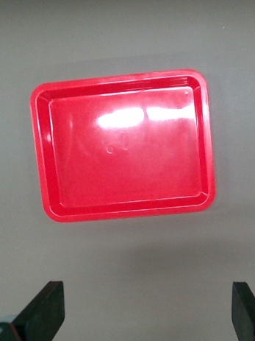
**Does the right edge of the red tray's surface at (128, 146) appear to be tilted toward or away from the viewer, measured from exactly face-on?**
Toward the viewer

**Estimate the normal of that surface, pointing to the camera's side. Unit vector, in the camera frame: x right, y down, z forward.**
[-0.15, 0.06, -0.99]

